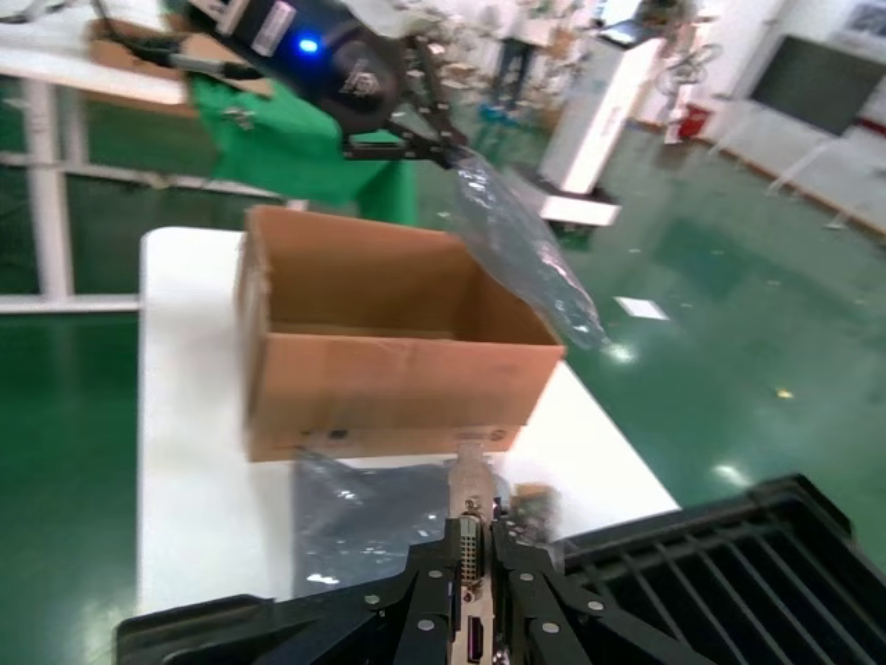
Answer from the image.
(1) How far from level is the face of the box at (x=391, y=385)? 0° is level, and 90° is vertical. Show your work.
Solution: Normal (right, down, forward): x=0.31, y=0.62, z=-0.72
Up: x=0.31, y=-0.78, z=-0.54
Result: 90°
